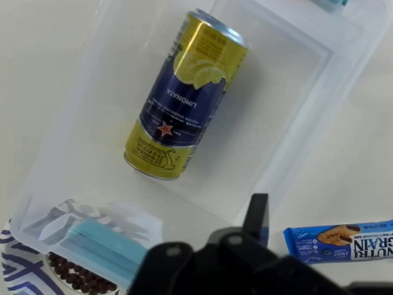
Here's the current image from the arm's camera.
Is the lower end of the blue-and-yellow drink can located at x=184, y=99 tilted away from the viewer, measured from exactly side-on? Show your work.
Ends: lower x=149, y=175; upper x=220, y=21
Axis, upper to lower (right, down, forward): x=-0.41, y=0.86, z=0.30
Result: yes

